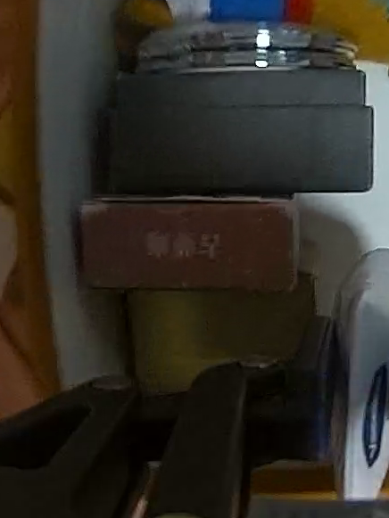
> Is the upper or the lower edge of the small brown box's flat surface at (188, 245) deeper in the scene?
the lower edge
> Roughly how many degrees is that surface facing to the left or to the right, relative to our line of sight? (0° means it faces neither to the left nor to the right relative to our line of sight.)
to the left by 11 degrees
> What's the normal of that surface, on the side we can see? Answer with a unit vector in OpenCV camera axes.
x=-0.17, y=0.29, z=-0.94
